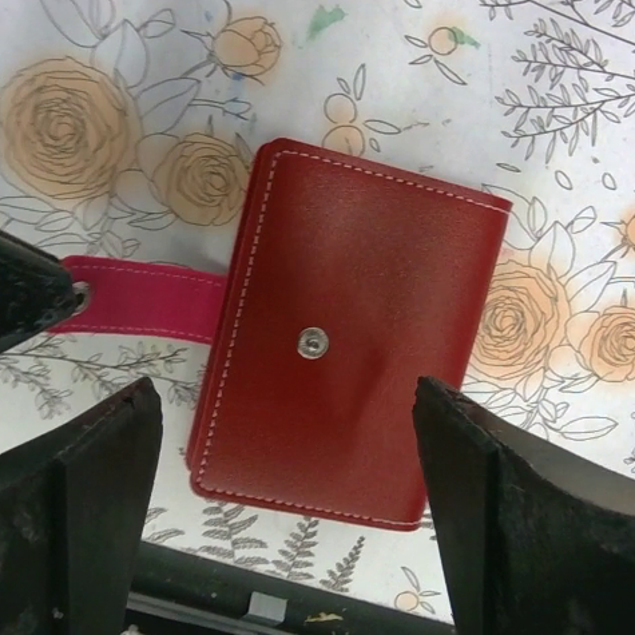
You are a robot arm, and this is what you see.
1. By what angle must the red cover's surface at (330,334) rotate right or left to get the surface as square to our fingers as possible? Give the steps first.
Normal (right, down, forward): (0.16, 0.17, -0.97)
Fingers: (-0.03, -0.76, 0.64)
Result: Turn it left by 9 degrees
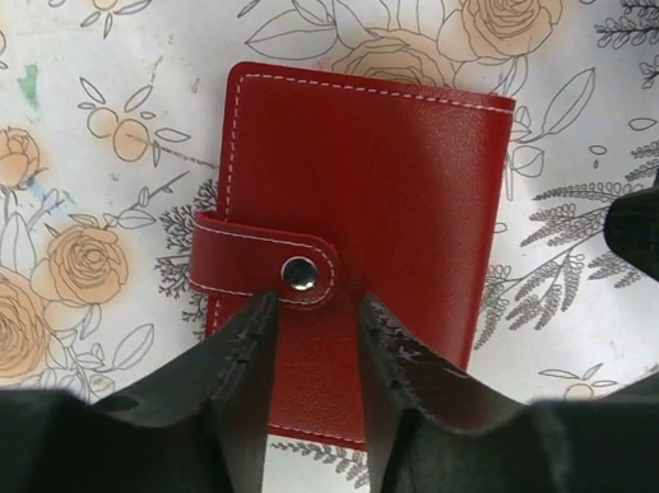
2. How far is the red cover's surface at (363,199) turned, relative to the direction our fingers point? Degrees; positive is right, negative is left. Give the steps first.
Normal (right, down, forward): (-0.07, 0.22, -0.97)
Fingers: (-0.01, -0.78, 0.63)
Result: -6
